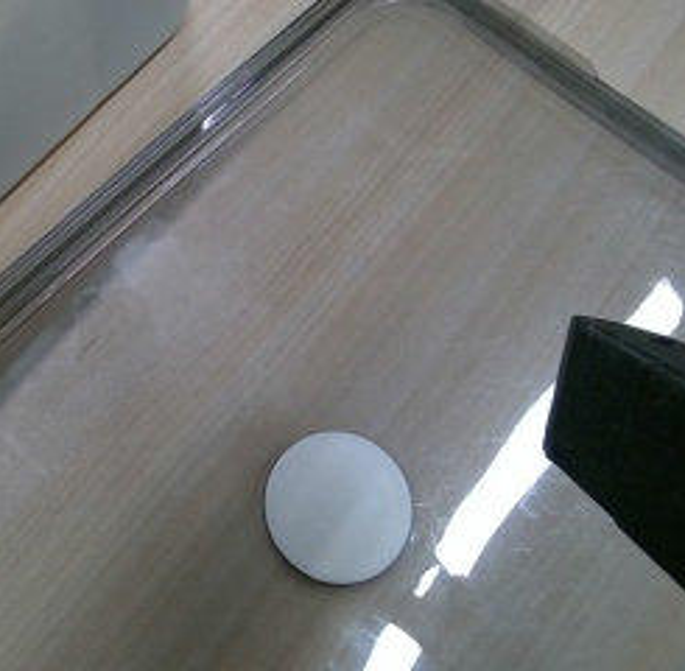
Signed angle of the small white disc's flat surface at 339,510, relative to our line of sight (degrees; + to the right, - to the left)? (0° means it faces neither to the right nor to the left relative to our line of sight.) 10
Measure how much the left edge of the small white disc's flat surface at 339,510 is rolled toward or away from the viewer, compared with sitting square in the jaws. 1 degree away.
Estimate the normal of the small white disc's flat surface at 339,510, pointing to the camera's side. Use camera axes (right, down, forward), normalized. (0.18, -0.30, -0.94)
